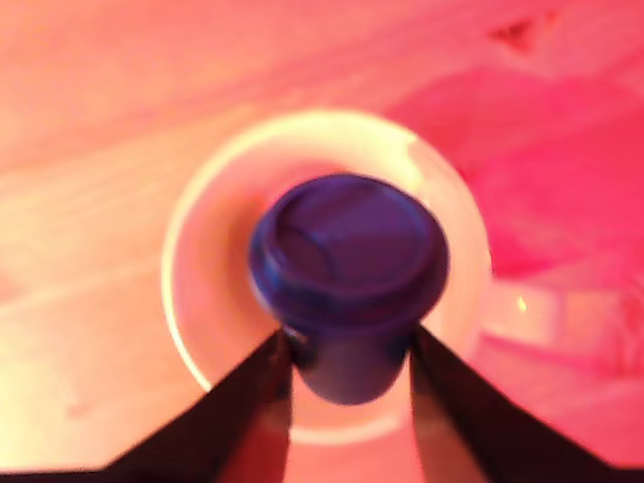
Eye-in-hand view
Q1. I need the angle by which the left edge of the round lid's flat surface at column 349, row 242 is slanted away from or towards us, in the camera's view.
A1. 4 deg towards us

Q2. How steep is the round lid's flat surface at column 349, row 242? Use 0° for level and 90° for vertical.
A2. 35 deg

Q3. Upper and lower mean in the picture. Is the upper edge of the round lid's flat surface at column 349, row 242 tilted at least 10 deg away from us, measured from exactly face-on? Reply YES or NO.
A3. YES

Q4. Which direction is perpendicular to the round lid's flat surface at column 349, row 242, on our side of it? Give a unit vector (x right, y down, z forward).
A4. (0.02, -0.56, -0.83)

